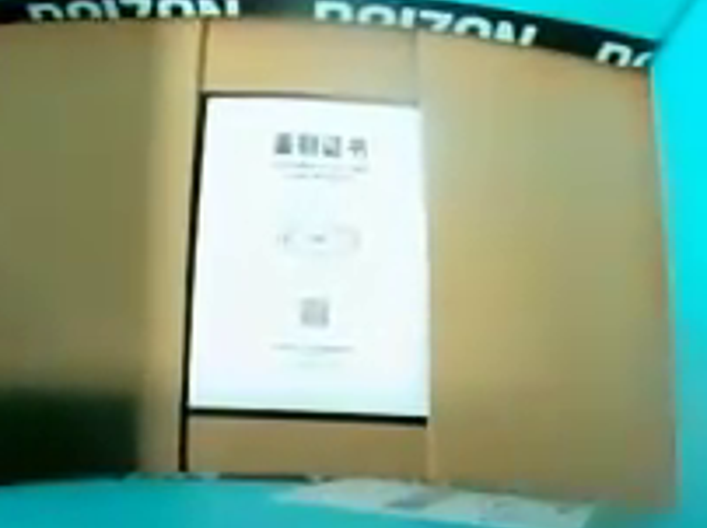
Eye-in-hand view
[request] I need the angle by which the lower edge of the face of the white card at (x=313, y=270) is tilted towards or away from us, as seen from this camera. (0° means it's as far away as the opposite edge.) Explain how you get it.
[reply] Normal (right, down, forward): [0.09, -0.27, -0.96]
Result: Towards us by 15°.
